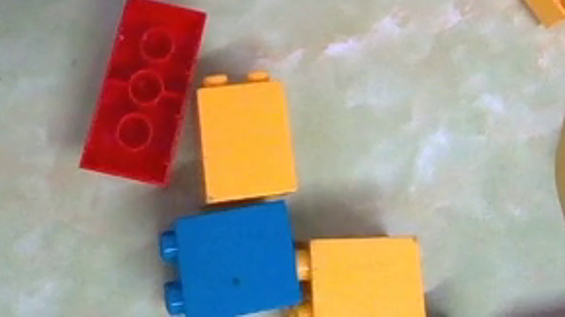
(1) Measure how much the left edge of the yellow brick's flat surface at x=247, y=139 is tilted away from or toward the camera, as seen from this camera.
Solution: Toward the camera by 8°
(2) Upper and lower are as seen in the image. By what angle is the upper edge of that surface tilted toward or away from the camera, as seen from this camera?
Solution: Away from the camera by 7°
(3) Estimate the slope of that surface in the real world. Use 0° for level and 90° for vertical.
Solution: 1°
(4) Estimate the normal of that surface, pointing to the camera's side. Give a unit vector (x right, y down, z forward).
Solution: (0.17, -0.10, -0.98)
